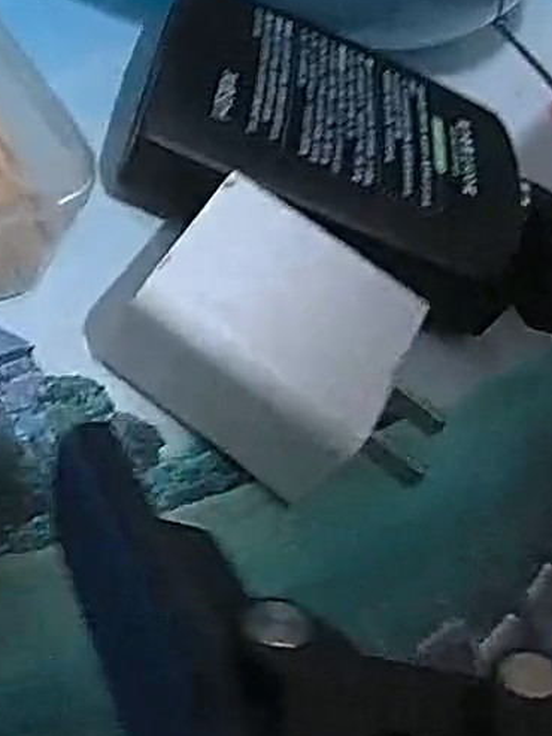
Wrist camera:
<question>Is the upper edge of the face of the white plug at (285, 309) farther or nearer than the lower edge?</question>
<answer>farther</answer>
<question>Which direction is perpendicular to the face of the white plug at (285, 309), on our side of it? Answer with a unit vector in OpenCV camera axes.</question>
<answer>[0.40, -0.47, -0.78]</answer>
